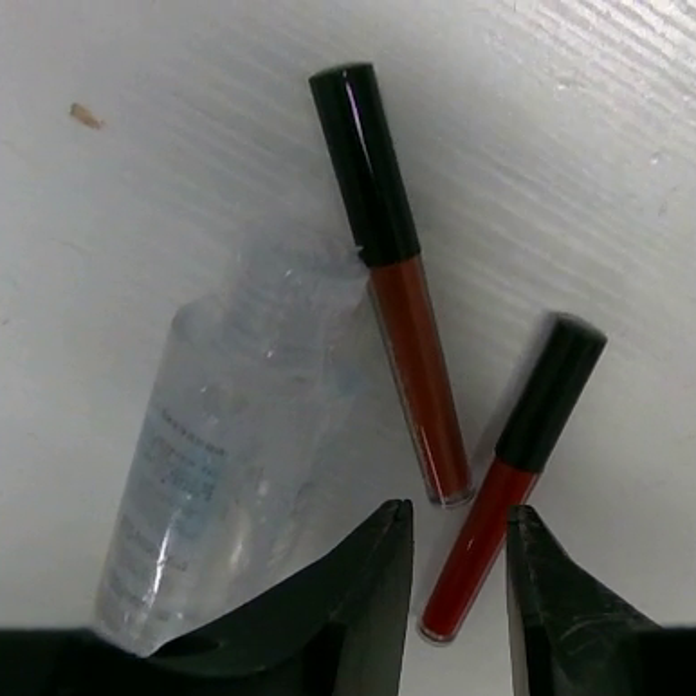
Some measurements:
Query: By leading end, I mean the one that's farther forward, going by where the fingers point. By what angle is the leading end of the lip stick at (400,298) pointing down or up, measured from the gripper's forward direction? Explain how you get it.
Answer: Ends: upper (341,66); lower (454,504)
Axis, lower to upper (right, down, forward): [-0.27, -0.90, -0.36]
Fingers: [0.13, -0.69, 0.71]
Result: 71 degrees up
